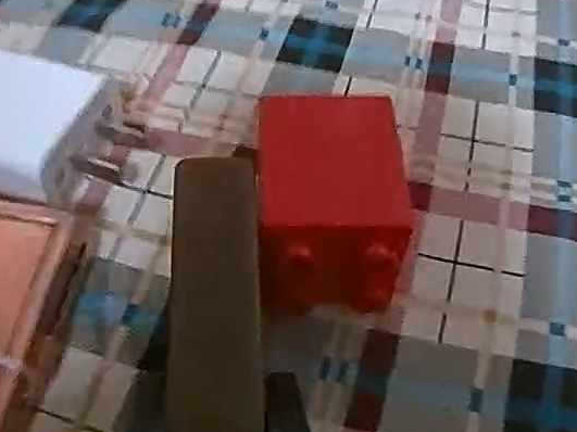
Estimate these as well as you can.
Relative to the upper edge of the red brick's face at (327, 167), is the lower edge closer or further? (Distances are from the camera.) Closer.
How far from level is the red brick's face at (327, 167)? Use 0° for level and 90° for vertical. 2 deg.
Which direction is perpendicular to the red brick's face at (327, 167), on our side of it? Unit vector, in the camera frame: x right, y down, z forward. (0.04, -0.59, -0.81)
